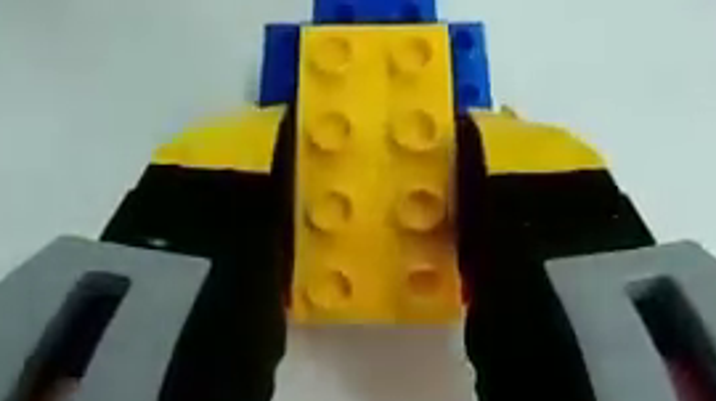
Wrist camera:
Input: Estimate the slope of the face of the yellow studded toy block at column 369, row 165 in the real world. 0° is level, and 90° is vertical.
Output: 27 degrees
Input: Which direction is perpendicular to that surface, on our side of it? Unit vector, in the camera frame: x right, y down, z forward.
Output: [-0.02, 0.04, -1.00]
